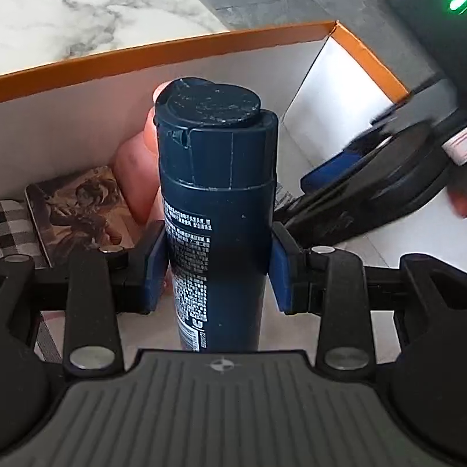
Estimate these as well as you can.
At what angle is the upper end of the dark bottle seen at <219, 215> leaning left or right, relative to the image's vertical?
0 deg.
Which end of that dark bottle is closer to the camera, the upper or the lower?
Upper.
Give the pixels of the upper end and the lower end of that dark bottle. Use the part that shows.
<219, 77> and <219, 353>
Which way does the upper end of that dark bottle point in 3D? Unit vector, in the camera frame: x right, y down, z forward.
x=0.01, y=-0.85, z=-0.53
